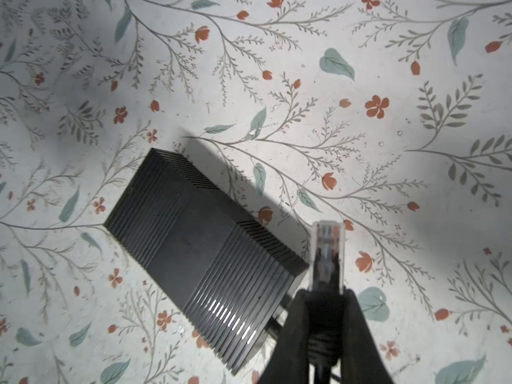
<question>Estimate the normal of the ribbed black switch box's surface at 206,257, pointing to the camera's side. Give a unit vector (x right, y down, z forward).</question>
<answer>x=-0.48, y=-0.06, z=-0.88</answer>
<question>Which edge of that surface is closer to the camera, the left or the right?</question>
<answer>right</answer>
